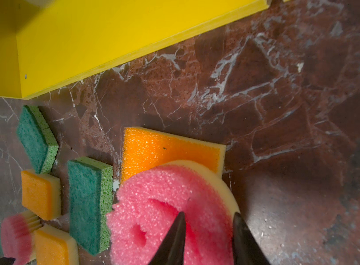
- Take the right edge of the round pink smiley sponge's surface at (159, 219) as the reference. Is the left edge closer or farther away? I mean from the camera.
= farther away
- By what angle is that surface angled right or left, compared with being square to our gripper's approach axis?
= 26° left
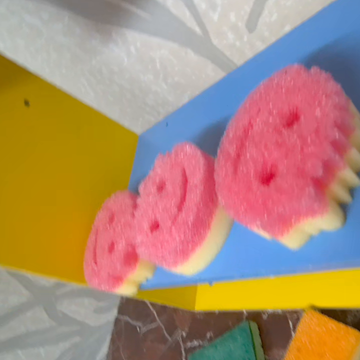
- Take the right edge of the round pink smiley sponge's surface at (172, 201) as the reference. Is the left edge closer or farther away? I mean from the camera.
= farther away
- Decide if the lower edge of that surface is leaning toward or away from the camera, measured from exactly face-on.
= toward the camera
